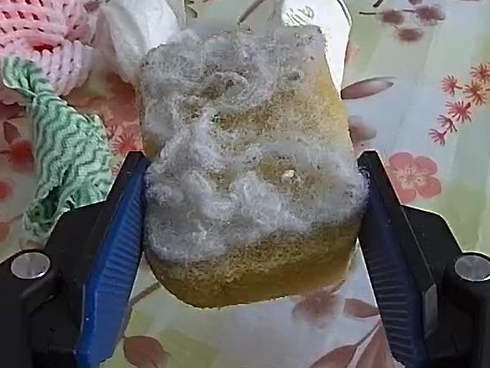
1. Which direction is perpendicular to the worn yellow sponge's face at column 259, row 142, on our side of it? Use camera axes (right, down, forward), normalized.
x=-0.05, y=-0.42, z=-0.90
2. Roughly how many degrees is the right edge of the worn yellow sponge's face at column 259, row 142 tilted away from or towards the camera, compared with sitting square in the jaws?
towards the camera by 3°
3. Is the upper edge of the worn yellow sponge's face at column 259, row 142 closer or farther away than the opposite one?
farther away
